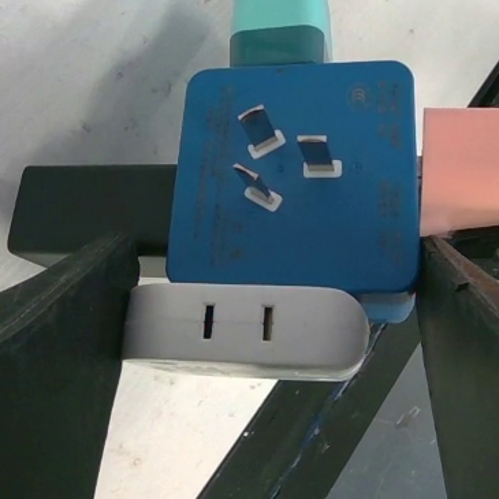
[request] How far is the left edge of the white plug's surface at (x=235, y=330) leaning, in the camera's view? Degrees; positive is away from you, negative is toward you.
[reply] 10
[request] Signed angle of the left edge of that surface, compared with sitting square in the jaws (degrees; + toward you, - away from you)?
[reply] -4
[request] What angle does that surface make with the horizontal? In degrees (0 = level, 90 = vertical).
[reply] 64°
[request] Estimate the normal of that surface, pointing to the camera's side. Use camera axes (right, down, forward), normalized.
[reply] (-0.16, -0.18, -0.97)
